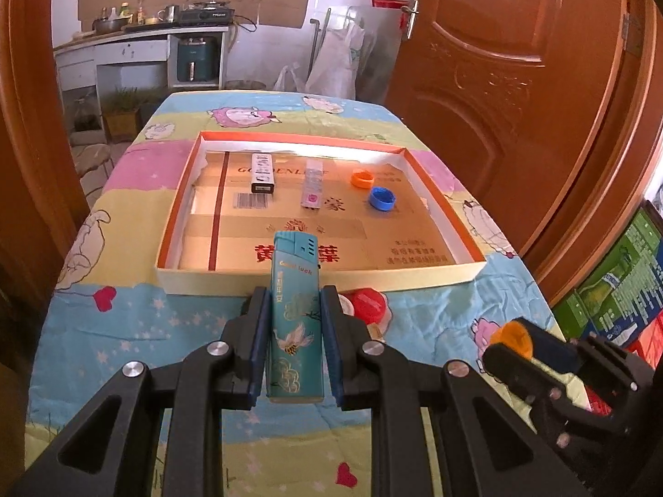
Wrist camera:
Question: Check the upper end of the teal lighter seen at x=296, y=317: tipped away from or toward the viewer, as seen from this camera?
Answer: Away from the viewer

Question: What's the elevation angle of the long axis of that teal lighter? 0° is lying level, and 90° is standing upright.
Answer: 10°

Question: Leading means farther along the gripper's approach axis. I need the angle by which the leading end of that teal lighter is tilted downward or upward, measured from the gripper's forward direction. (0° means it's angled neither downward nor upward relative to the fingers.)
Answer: 38° upward

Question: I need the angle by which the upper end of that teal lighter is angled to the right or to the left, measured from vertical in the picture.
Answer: 0°

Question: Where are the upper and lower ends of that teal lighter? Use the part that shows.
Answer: x=296, y=231 and x=295, y=403

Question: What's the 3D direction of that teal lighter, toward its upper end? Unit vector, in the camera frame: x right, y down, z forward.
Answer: x=-0.07, y=-0.86, z=0.51

